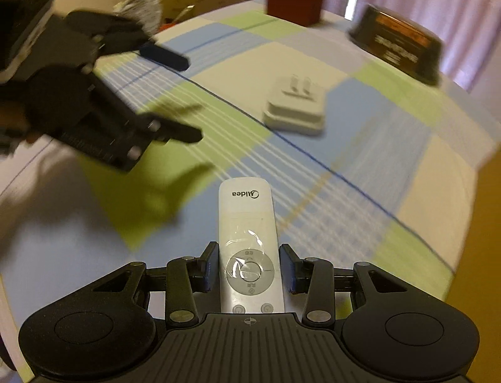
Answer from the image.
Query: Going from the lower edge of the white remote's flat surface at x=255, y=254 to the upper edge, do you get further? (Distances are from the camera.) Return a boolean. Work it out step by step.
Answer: Normal (right, down, forward): [0.00, -0.55, -0.84]
Result: True
